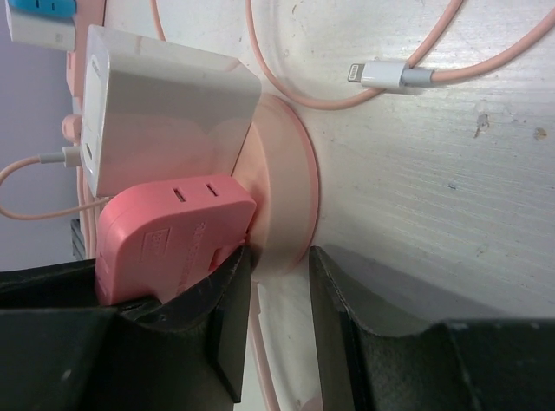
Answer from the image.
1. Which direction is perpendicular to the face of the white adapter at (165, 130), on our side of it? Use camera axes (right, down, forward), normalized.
(0.53, 0.64, -0.56)
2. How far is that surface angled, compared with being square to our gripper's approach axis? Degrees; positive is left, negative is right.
-33
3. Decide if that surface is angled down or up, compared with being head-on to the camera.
Down.
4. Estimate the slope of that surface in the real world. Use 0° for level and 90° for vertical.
90°.
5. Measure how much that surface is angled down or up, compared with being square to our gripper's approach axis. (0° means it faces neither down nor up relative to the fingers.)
1° down.
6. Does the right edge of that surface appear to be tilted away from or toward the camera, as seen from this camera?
Away.
